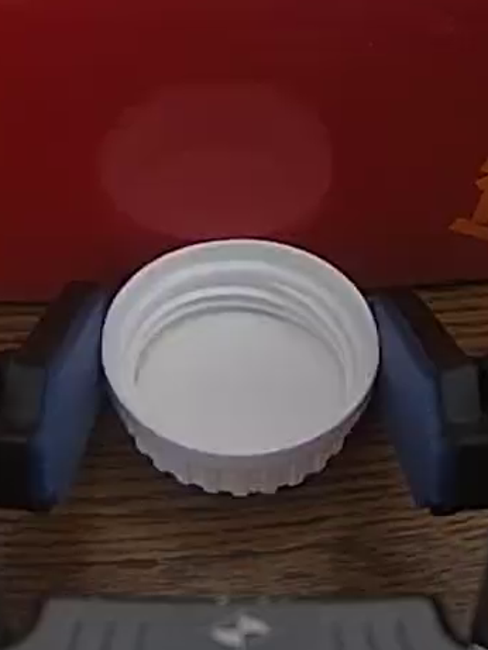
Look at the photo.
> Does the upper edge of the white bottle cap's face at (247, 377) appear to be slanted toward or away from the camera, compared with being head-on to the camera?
Away
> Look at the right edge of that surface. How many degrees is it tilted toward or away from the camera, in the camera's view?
Toward by 2 degrees
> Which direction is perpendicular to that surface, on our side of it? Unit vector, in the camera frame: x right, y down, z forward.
x=-0.03, y=-0.55, z=-0.84
